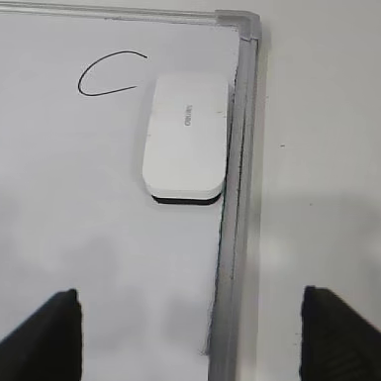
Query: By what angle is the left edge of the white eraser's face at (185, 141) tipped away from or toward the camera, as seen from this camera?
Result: 3° away from the camera
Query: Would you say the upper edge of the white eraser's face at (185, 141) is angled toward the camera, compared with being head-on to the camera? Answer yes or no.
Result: no
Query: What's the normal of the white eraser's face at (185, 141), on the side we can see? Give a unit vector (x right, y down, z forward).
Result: [-0.03, -0.63, -0.78]
